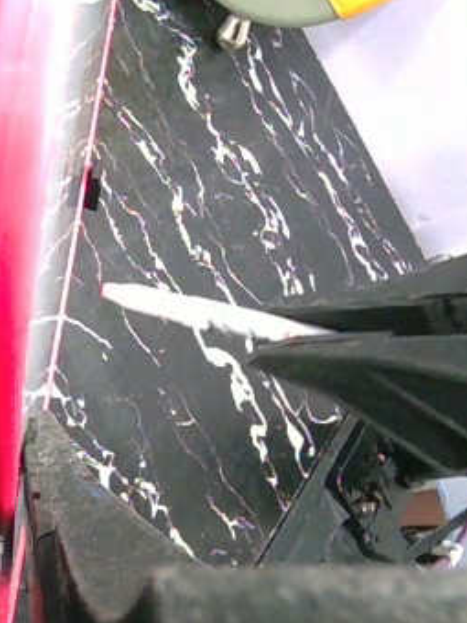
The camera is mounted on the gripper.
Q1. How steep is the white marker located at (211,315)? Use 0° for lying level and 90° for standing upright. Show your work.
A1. Ends: right (328,339); left (101,292)
Axis, left to right (right, down, forward): (0.96, 0.21, 0.16)
Up: (0.80, -0.30, -0.52)
Result: 39 deg

